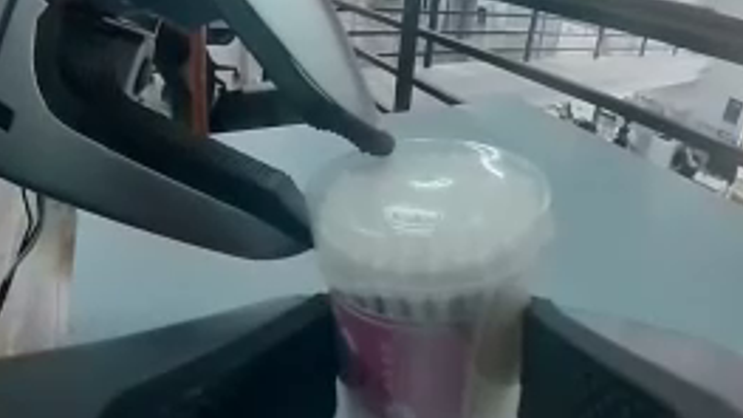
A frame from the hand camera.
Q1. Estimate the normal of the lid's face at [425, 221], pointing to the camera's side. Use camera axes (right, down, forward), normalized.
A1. (-0.14, -0.82, -0.55)

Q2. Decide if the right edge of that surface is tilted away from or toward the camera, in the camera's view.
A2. toward the camera

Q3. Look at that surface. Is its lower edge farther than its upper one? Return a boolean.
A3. false

